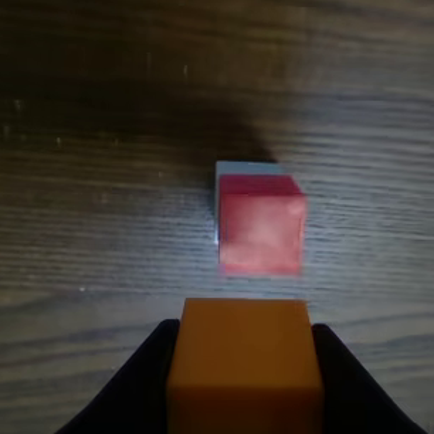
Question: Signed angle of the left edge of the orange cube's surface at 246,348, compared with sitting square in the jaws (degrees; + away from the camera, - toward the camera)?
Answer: -1

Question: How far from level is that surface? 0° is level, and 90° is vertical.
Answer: 81 degrees.

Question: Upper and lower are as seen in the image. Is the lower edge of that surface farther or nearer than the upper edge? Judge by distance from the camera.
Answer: Nearer.

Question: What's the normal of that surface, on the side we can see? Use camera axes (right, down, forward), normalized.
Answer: x=-0.01, y=-0.88, z=-0.47

